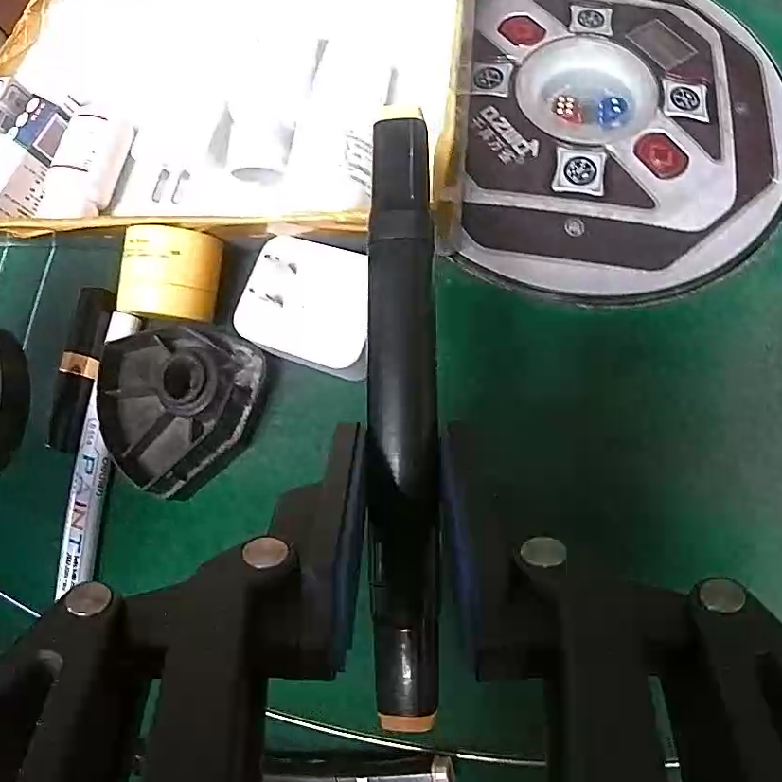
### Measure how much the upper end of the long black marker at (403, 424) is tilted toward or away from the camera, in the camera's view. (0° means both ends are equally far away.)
3 degrees away from the camera.

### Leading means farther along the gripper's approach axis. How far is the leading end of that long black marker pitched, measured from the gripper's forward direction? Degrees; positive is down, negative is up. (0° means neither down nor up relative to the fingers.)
-59

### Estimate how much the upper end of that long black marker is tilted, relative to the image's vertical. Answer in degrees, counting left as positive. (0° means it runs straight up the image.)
1

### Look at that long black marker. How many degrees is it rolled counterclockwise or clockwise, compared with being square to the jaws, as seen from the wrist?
1 degree counterclockwise.

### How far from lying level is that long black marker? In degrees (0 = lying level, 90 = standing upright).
6 degrees.

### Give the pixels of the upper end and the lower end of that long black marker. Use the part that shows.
(400, 115) and (406, 730)

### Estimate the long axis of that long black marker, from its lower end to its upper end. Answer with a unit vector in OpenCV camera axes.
(0.00, -1.00, 0.10)

